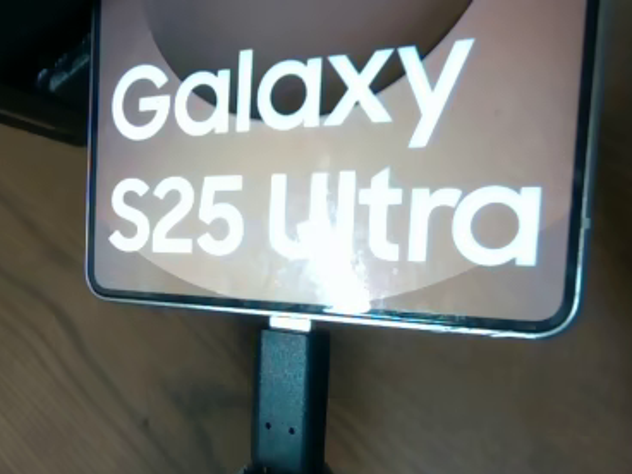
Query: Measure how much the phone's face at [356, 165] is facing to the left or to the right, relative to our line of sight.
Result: 12 degrees left
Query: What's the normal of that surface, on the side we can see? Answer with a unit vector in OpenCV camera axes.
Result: (-0.28, -0.06, -0.96)
